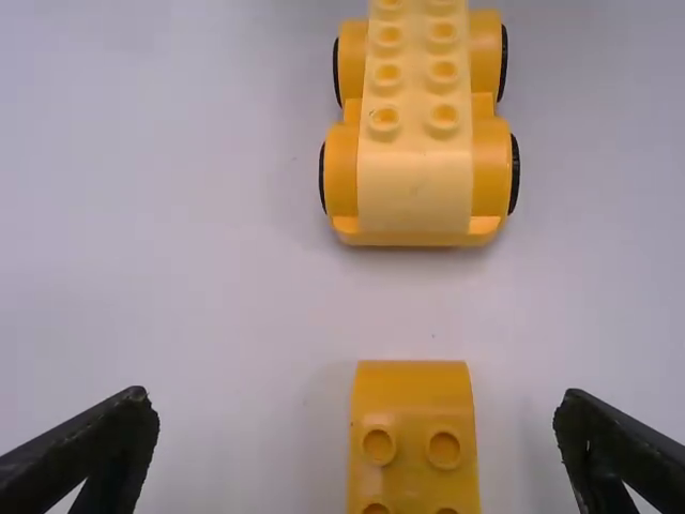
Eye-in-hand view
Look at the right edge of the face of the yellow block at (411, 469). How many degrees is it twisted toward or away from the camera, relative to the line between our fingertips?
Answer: Toward by 6 deg.
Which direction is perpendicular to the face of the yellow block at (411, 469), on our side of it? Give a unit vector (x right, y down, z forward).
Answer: (-0.13, -0.37, -0.92)
